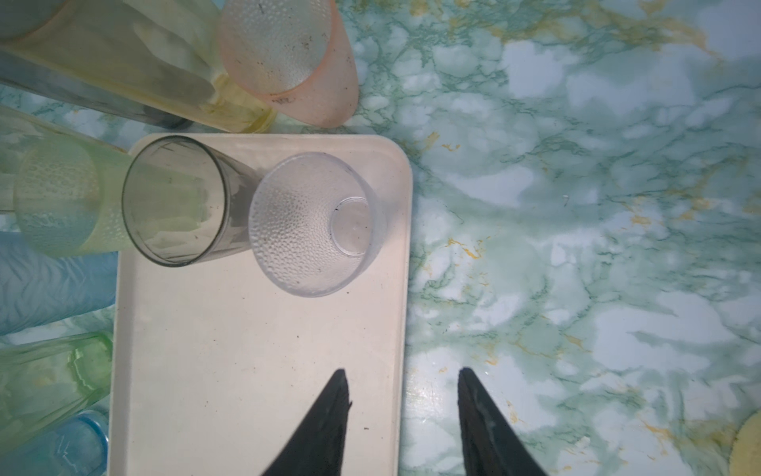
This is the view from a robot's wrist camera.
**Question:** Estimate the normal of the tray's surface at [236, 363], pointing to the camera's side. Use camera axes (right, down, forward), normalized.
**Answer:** x=-0.22, y=0.02, z=-0.97

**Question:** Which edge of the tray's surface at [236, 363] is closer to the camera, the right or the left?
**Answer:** the right edge

